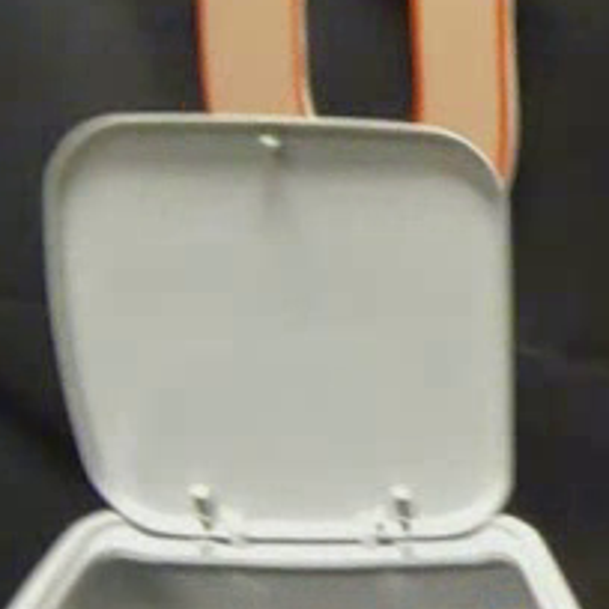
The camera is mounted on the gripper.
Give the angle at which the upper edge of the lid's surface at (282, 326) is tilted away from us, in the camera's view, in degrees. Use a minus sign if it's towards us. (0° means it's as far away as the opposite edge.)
-14
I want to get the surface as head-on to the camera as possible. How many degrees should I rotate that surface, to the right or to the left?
Turn it 7° right
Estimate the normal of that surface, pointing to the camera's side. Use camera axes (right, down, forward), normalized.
x=-0.09, y=0.21, z=-0.97
